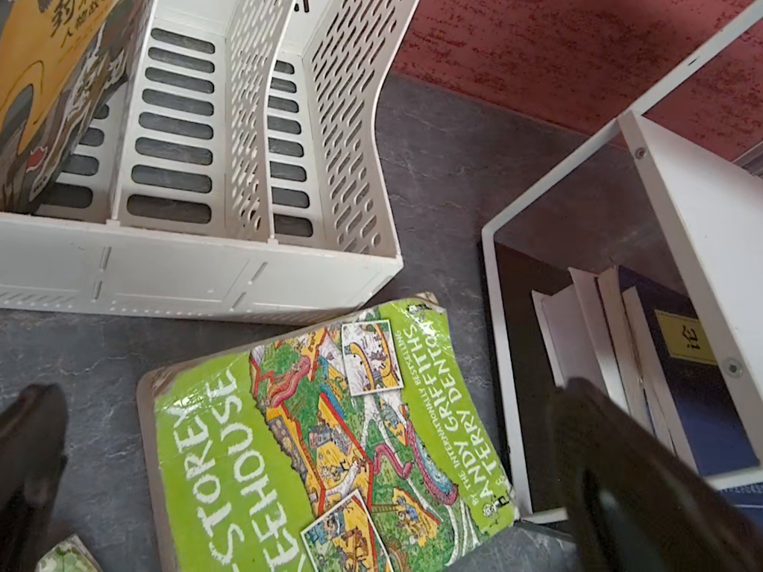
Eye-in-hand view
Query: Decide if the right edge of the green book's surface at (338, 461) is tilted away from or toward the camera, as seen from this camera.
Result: Away.
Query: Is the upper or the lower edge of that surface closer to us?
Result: Lower.
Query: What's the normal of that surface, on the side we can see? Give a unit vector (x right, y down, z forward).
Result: (0.52, -0.37, -0.77)
